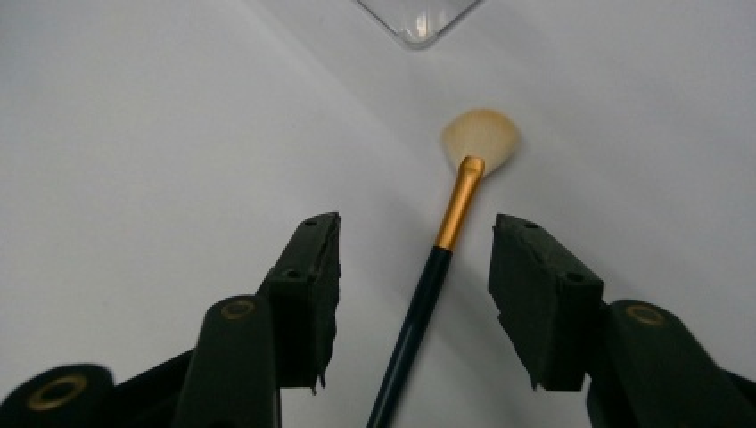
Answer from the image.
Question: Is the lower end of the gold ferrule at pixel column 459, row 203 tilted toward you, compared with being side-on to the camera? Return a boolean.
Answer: true

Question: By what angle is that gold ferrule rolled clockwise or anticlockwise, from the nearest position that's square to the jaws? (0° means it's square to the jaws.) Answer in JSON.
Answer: {"direction": "clockwise", "degrees": 23}

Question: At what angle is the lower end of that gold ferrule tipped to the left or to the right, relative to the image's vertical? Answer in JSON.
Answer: {"direction": "left", "degrees": 20}

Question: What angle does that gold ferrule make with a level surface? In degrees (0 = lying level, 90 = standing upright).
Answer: 3°

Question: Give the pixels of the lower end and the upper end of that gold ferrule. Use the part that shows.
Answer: column 443, row 247 and column 476, row 157

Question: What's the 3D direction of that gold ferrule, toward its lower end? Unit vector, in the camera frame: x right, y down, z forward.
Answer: [-0.36, 0.92, -0.12]

